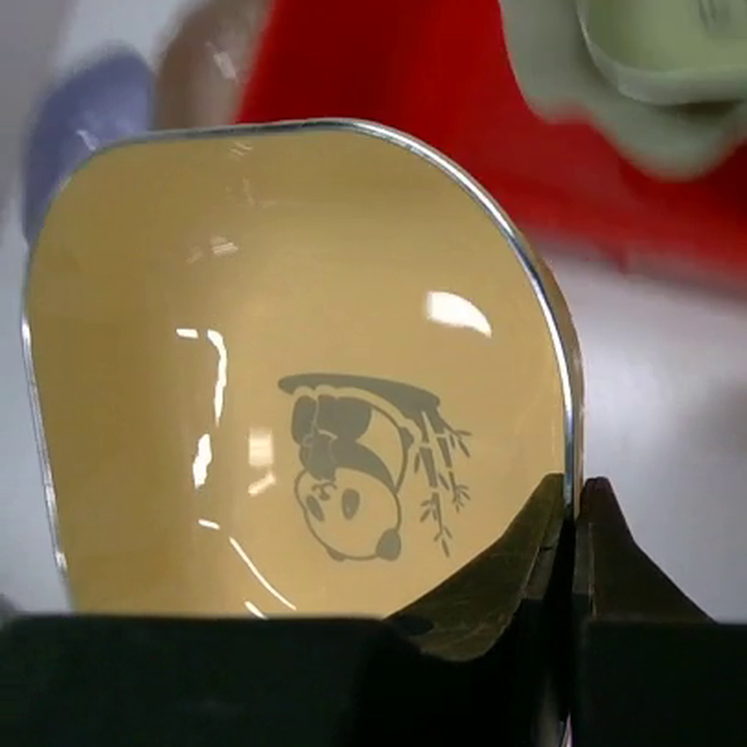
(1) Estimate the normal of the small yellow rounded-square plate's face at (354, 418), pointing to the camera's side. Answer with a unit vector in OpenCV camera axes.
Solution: (-0.60, 0.12, -0.79)
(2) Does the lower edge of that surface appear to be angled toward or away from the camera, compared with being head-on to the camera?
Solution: away
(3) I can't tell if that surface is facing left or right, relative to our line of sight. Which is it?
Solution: left
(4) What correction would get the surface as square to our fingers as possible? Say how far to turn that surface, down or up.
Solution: turn it 41° down
